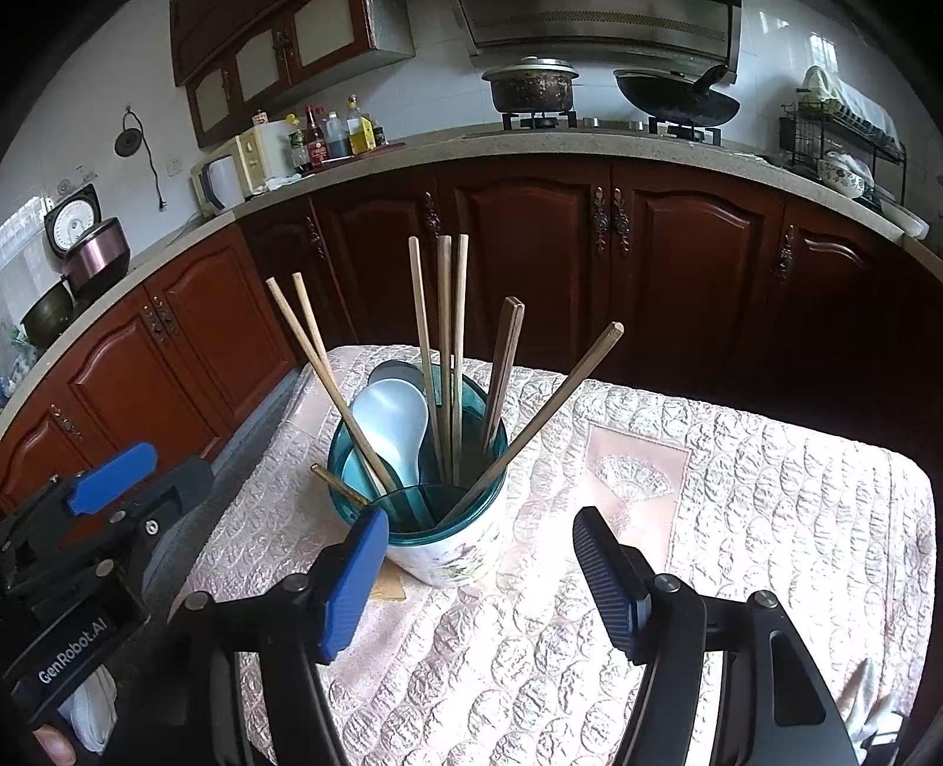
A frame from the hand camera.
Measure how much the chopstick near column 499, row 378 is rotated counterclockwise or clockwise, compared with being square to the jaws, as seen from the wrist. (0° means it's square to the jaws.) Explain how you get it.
Ends: lower column 483, row 460; upper column 515, row 297
Axis, upper to lower (right, down, forward): [-0.11, 0.80, 0.59]
Fingers: [0.01, -0.17, 0.99]
Result: Clockwise by 7°
